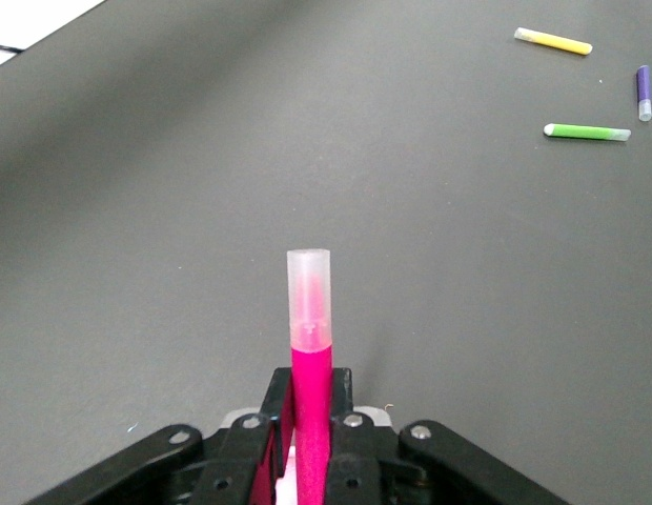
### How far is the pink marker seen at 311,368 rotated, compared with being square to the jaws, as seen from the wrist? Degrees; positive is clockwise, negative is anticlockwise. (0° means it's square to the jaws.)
-1

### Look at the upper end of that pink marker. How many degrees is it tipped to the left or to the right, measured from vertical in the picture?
2 degrees left.

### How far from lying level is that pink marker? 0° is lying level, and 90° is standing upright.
21 degrees.

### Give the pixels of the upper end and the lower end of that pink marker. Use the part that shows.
307,250 and 314,504

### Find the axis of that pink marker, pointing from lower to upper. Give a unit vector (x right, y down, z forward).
[-0.03, -0.99, 0.13]

